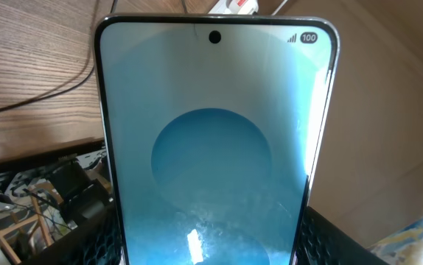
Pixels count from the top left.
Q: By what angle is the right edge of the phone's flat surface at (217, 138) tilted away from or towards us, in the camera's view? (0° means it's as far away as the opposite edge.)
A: 0°
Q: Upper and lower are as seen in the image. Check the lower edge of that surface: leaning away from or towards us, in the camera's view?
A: away
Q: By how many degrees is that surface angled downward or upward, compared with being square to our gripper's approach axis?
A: 6° up
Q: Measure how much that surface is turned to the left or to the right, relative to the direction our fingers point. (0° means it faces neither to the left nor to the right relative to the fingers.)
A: 2° left
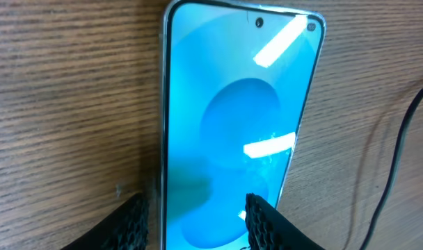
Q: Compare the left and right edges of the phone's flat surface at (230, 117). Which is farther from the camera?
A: right
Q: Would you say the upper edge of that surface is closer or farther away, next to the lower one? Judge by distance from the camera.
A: closer
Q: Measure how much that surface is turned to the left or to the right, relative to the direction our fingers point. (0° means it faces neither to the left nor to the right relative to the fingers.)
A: 22° right
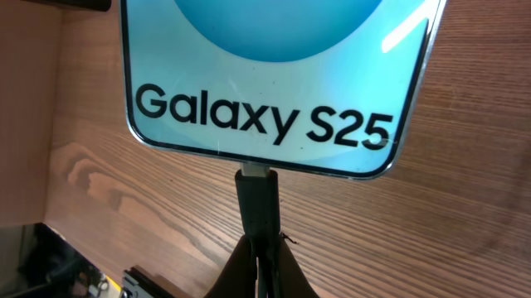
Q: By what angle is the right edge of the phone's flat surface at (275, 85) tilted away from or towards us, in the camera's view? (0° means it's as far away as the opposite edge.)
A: 6° towards
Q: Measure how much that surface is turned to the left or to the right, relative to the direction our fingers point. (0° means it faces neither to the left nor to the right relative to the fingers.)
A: 8° left
